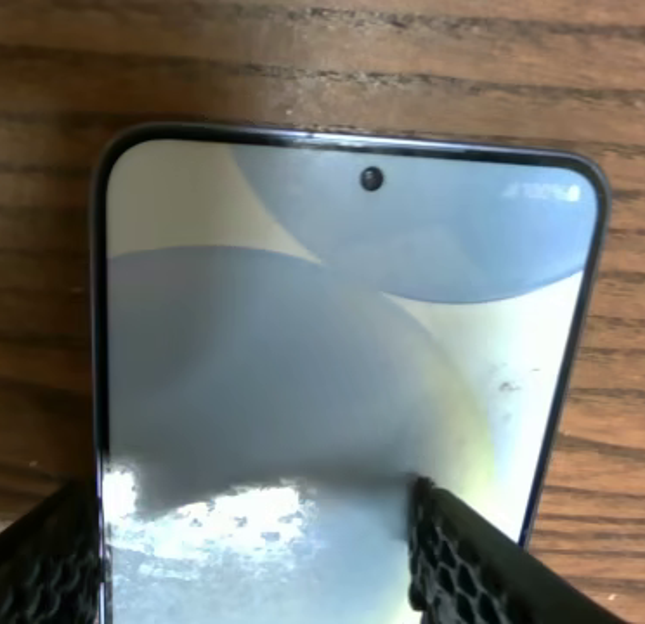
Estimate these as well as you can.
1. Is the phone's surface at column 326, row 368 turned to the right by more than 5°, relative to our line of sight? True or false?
True.
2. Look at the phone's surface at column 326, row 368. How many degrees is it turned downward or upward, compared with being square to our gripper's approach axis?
Upward by 9°.
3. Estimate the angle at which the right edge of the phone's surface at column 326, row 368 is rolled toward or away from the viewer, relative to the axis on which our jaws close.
Away from the viewer by 7°.
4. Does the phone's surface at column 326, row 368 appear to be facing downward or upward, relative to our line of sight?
Downward.
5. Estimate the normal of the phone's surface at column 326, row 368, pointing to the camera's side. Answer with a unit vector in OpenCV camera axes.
[0.22, 0.29, -0.93]
